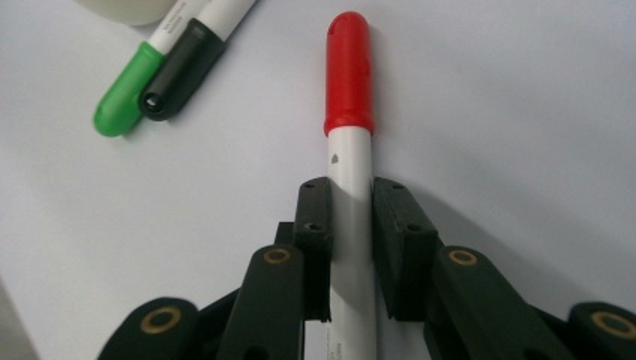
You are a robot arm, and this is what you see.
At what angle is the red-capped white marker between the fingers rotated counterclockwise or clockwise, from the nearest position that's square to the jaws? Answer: 0 deg.
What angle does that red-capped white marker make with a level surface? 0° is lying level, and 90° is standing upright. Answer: 1 deg.
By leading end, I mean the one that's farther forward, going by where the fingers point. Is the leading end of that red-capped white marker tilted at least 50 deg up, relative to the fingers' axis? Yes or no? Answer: Yes.
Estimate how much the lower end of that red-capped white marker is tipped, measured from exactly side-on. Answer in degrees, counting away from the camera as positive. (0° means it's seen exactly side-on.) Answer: -13
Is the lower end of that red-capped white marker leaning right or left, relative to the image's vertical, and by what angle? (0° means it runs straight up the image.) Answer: Right by 1 deg.
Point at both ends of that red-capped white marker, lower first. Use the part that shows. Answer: (353, 359) and (350, 12)
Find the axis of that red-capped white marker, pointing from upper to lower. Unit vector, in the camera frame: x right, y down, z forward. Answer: (-0.01, 0.98, -0.19)
